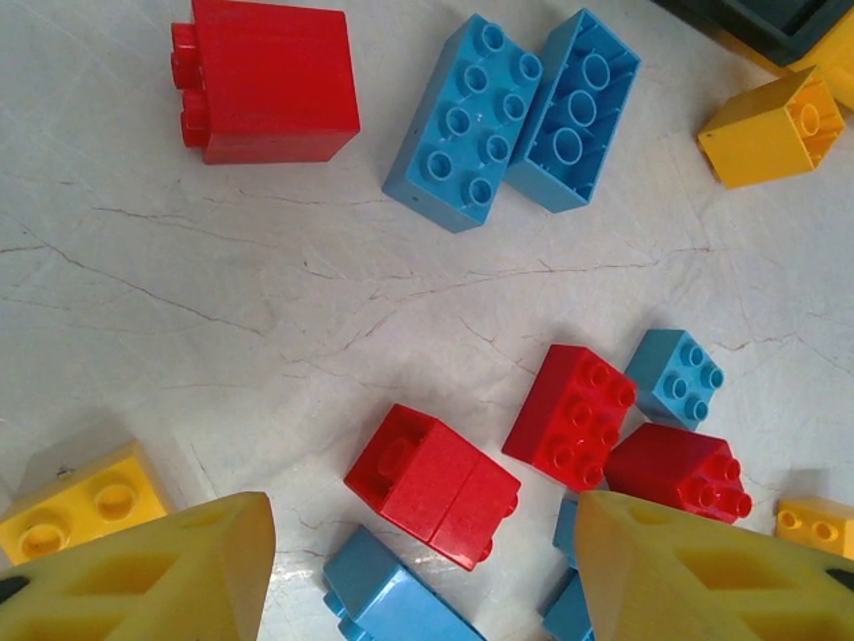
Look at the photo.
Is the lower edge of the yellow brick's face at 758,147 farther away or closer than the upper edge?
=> Farther away
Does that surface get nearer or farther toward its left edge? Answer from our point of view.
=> Farther
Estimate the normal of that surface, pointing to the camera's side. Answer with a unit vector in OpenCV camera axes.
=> [-0.67, 0.69, -0.29]
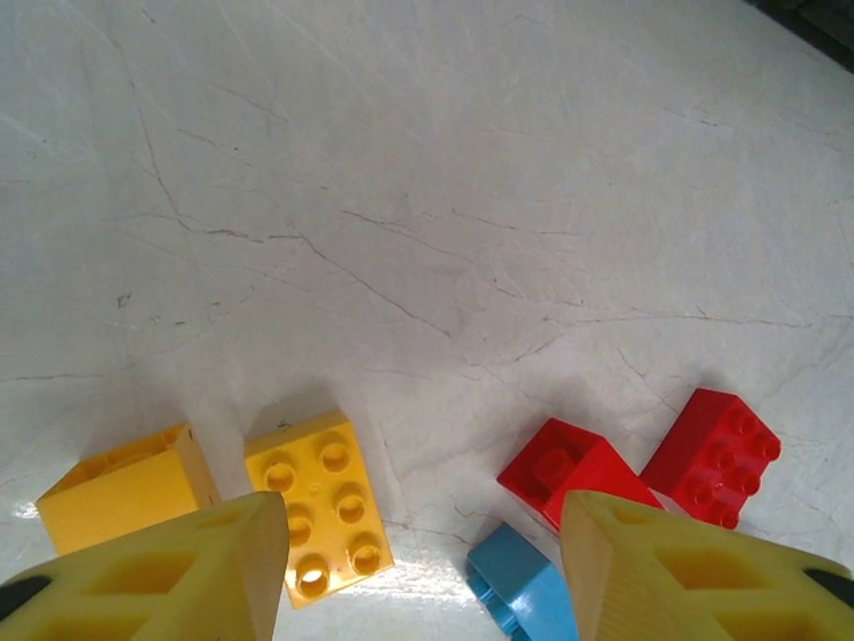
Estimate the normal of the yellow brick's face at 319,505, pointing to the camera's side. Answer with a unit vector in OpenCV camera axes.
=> [0.36, -0.03, -0.93]
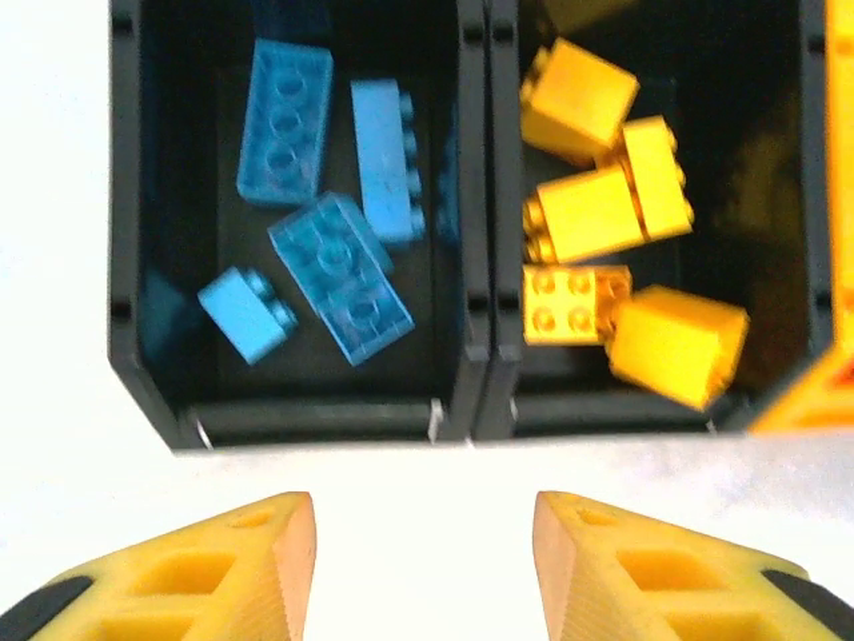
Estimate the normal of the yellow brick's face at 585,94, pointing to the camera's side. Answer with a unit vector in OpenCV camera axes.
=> [0.08, 0.00, -1.00]
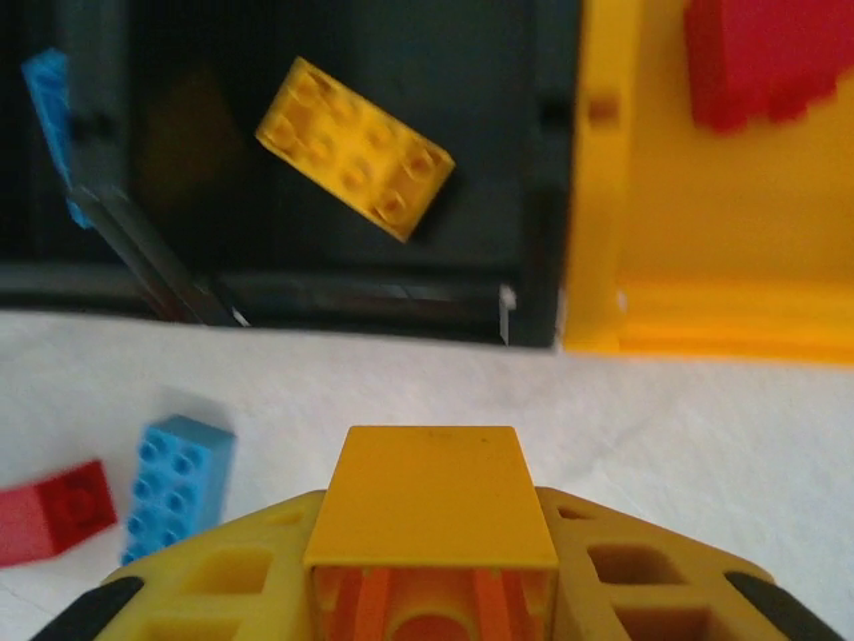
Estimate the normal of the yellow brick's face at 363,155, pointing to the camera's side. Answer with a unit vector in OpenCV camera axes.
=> [-0.20, 0.07, -0.98]
